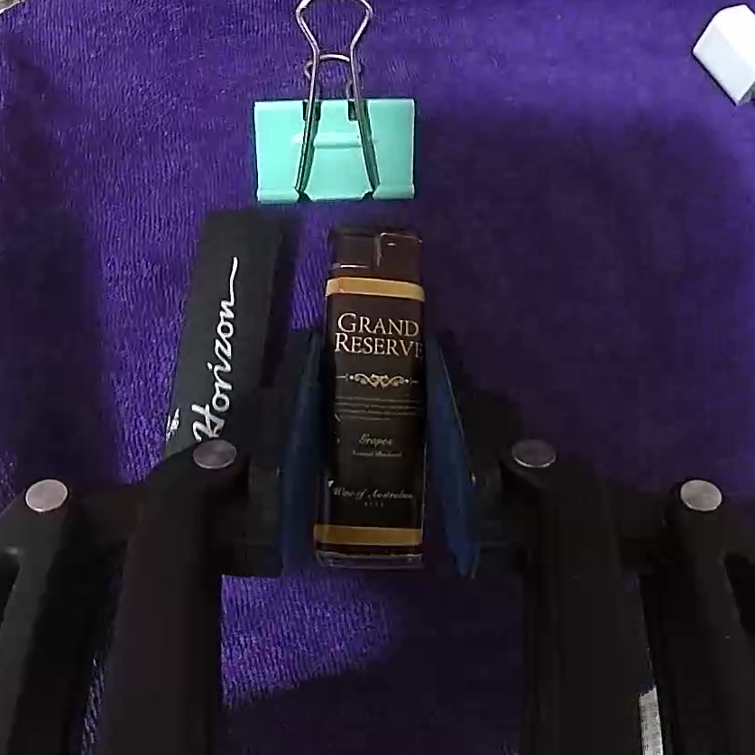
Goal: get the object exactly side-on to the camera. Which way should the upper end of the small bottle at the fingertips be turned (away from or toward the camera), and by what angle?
Turn it 6° toward the camera.
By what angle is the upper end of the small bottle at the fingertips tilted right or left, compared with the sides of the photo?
1° right.
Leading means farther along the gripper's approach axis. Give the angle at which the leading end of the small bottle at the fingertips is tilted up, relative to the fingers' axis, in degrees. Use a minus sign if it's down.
49
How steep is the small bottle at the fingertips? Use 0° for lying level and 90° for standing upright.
3°.
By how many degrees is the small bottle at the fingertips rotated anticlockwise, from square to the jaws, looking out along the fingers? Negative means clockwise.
-1
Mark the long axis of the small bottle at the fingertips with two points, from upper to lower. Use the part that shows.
(378, 230) and (373, 567)
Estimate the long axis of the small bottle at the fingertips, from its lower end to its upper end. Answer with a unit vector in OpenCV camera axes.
(0.01, -0.99, 0.14)
